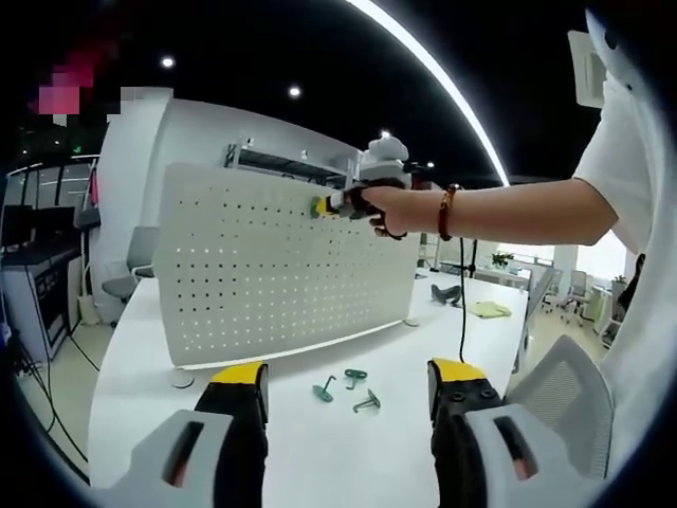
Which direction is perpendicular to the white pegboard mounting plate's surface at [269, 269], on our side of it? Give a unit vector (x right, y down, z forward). [0.62, 0.15, -0.77]
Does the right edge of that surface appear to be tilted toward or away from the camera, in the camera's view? away from the camera
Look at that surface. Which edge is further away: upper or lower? the lower edge
